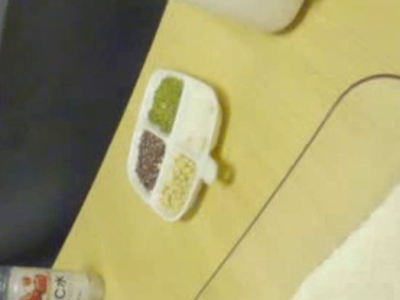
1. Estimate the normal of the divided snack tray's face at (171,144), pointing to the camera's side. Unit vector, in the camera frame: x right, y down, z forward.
(-0.84, -0.10, -0.54)
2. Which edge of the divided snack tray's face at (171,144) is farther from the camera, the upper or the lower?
Upper
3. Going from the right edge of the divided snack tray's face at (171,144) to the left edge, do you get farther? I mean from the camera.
Yes
